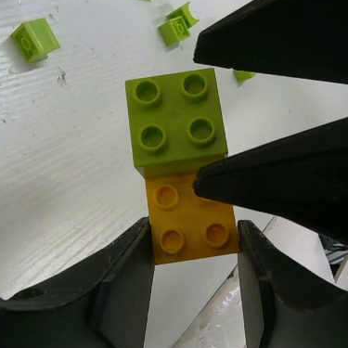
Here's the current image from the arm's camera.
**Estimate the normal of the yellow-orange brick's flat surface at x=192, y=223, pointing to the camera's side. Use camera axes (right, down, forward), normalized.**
x=-0.13, y=-0.14, z=-0.98

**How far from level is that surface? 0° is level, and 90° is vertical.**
50 degrees

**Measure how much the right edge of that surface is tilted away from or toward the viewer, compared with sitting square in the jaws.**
toward the viewer by 1 degree

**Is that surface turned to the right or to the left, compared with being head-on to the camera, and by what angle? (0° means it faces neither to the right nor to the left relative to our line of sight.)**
to the left by 5 degrees

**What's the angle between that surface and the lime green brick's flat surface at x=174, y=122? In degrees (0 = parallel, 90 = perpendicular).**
3 degrees

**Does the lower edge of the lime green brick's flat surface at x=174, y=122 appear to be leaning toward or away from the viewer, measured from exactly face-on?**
toward the viewer

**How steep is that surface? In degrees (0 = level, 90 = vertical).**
47 degrees

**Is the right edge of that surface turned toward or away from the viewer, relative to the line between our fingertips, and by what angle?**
away from the viewer by 2 degrees

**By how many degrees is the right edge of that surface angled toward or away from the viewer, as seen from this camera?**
toward the viewer by 5 degrees

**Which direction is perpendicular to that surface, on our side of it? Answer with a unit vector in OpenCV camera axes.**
x=-0.09, y=-0.17, z=-0.98

